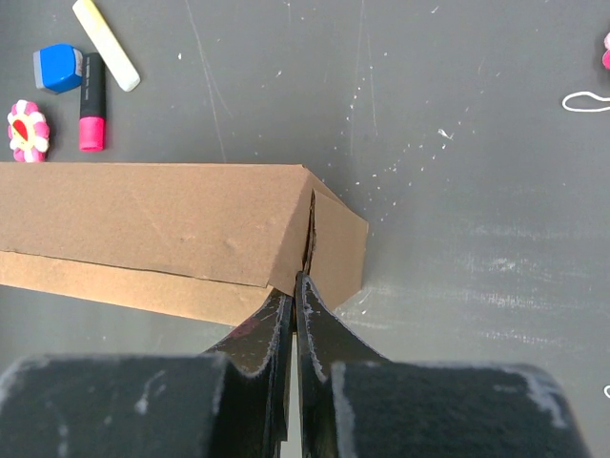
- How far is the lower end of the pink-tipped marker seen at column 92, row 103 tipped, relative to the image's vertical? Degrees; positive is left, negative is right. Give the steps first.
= Ends: lower column 91, row 152; upper column 94, row 52
Result: 2
